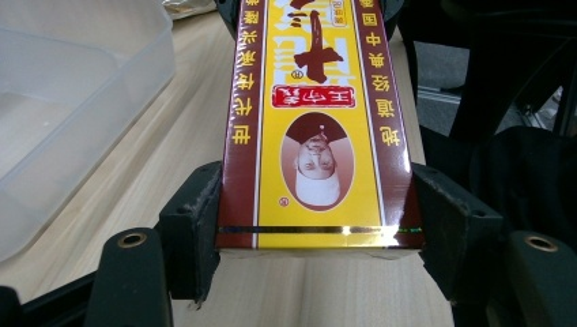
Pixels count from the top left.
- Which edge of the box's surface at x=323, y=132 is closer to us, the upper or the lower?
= lower
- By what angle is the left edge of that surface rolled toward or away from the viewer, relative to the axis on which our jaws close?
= 0°
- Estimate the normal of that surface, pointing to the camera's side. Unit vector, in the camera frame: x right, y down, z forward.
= [0.00, -0.41, -0.91]
